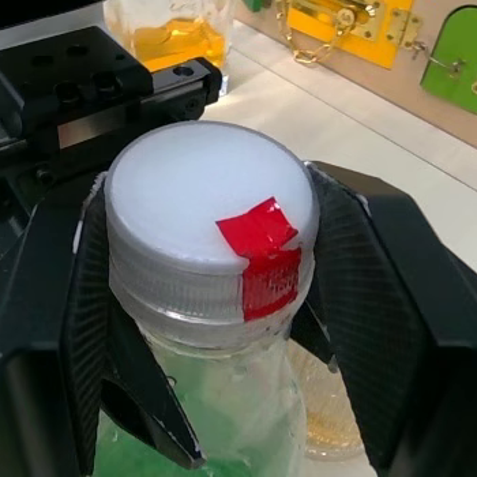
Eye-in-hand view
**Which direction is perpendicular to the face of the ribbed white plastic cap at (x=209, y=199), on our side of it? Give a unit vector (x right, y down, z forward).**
(0.09, -0.69, -0.72)

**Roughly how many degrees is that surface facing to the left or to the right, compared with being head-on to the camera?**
4 deg right

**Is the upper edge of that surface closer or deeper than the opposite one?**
Deeper

